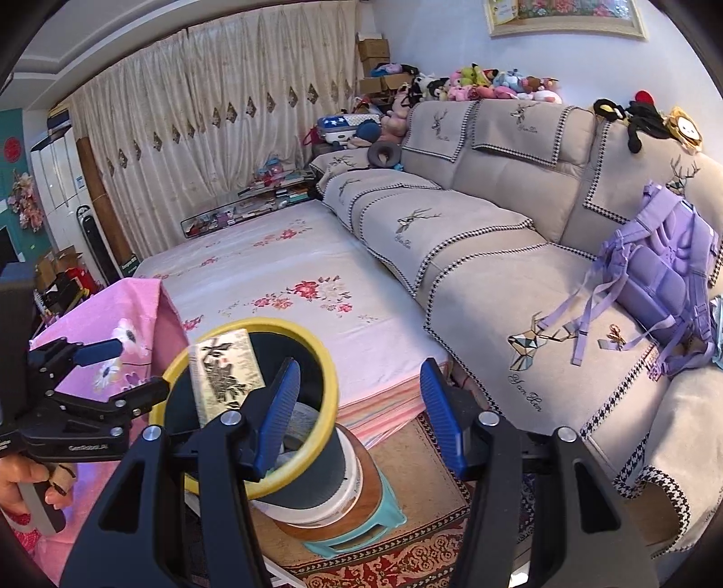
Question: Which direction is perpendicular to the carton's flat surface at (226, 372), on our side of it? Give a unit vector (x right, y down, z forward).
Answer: [0.14, -0.48, -0.87]

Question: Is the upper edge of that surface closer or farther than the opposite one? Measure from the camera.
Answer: farther

